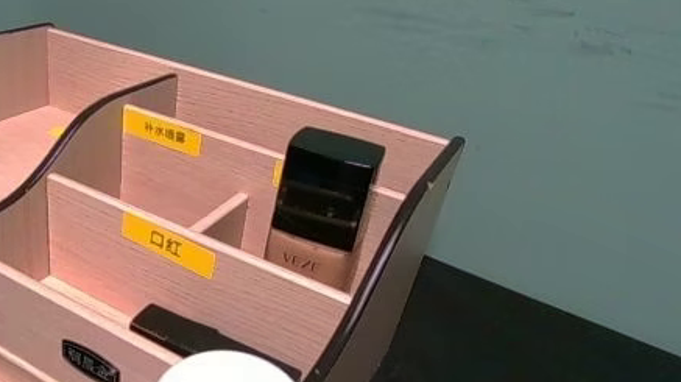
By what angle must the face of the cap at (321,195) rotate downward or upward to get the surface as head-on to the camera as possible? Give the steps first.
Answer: Normal (right, down, forward): [-0.22, 0.38, -0.90]
Result: turn it up by 24 degrees
